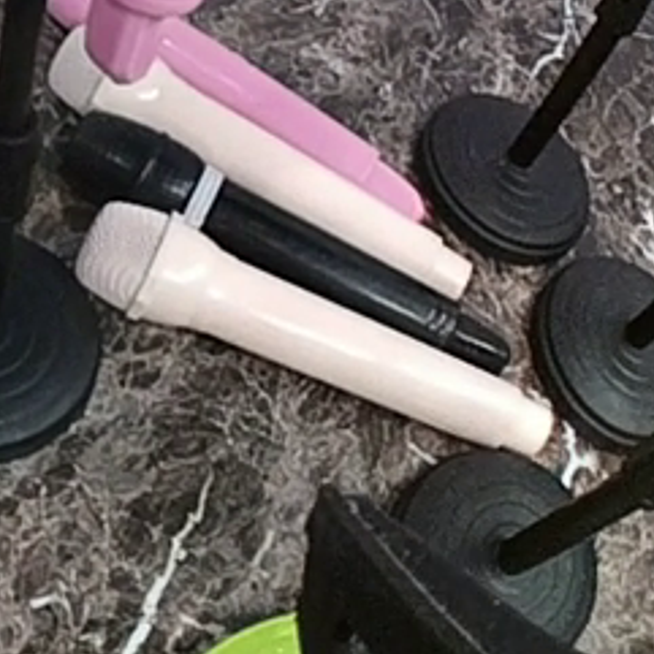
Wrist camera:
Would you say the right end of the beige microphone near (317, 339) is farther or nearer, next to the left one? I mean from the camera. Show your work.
Ends: right (548, 438); left (88, 236)
Axis, left to right (right, down, forward): x=0.87, y=0.39, z=0.30
Result: Farther.
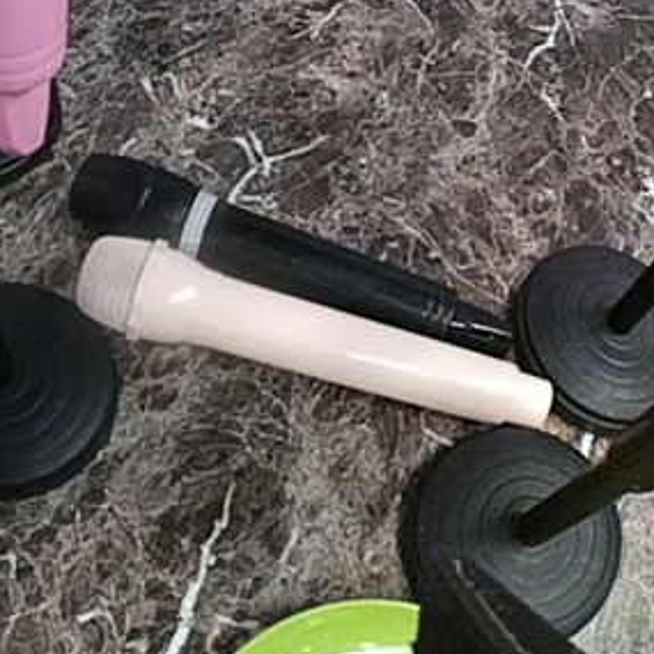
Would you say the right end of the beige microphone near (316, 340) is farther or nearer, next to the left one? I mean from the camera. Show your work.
Ends: right (550, 407); left (83, 268)
Axis, left to right (right, down, forward): x=0.94, y=0.29, z=0.18
Result: Farther.
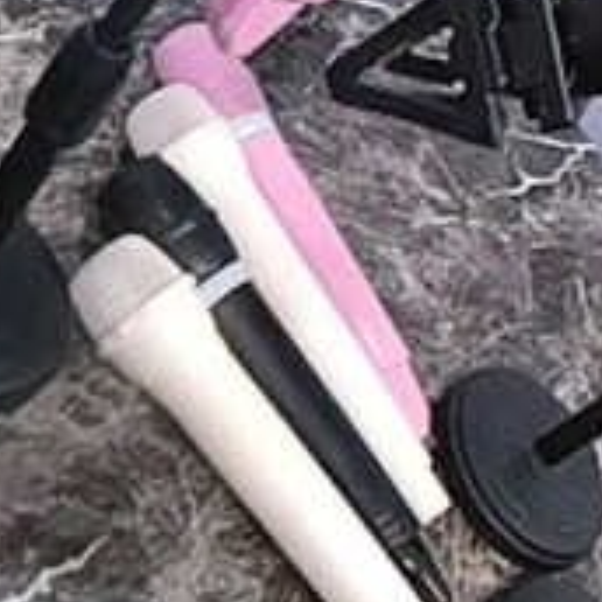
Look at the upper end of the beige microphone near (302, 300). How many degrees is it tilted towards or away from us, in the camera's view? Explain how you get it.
Ends: upper (159, 88); lower (437, 517)
Axis, lower to upper (right, down, forward): x=-0.55, y=-0.83, z=0.11
Result: 7 degrees away.
